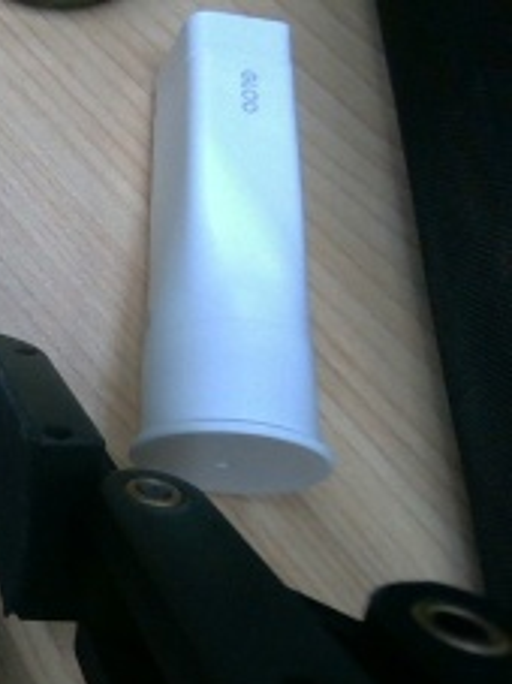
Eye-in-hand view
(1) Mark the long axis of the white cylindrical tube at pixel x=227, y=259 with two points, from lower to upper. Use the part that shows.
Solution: x=225, y=493 and x=226, y=5
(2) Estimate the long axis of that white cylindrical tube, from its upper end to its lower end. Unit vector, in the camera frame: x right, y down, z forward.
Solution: x=0.02, y=0.87, z=-0.49
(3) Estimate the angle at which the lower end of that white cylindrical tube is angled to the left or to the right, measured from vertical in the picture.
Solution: 0°.
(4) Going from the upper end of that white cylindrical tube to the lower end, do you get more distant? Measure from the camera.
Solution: No.
